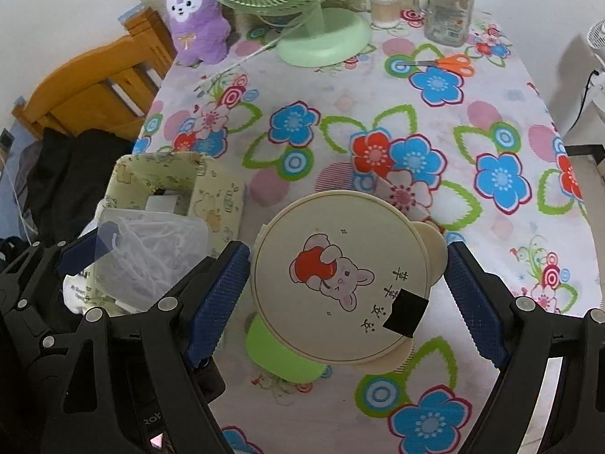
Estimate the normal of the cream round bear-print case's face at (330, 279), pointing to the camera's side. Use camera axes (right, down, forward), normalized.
(-0.19, -0.12, -0.97)
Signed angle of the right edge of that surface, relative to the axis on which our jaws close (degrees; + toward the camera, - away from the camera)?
3
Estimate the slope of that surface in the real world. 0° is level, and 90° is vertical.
11°
